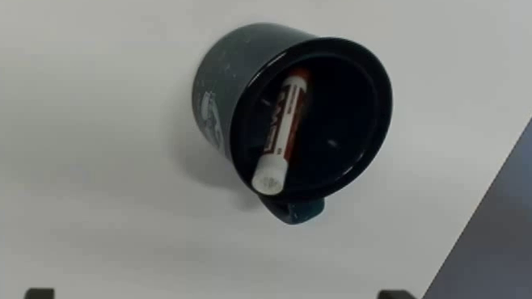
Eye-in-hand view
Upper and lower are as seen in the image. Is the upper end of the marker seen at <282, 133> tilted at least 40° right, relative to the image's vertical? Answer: no
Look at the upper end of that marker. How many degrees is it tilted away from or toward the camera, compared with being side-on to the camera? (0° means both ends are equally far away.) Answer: 46° away from the camera
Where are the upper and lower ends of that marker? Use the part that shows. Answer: <300, 67> and <265, 194>
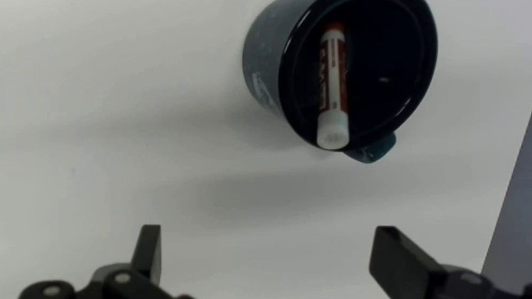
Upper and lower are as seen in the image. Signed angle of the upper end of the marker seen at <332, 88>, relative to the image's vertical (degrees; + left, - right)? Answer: 0
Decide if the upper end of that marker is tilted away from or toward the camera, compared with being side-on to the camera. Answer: away from the camera
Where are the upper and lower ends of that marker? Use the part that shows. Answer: <332, 23> and <333, 149>
